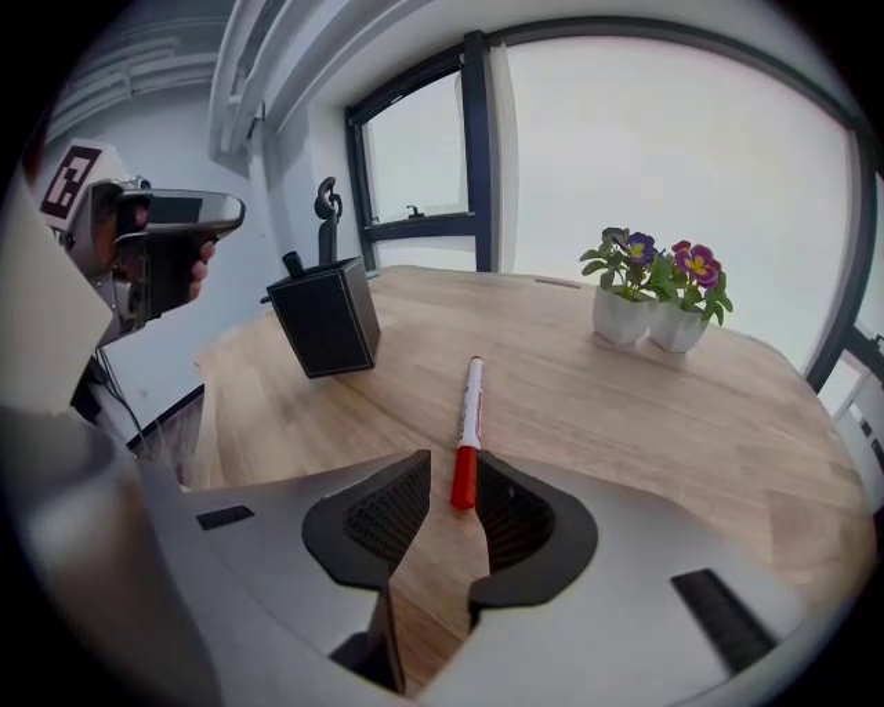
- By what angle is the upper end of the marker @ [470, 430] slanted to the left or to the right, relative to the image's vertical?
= Right by 6°.
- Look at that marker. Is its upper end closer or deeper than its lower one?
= Deeper.
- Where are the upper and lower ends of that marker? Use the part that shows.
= [476, 356] and [461, 508]
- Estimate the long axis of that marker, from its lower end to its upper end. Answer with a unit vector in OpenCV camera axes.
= [0.18, -0.59, 0.79]
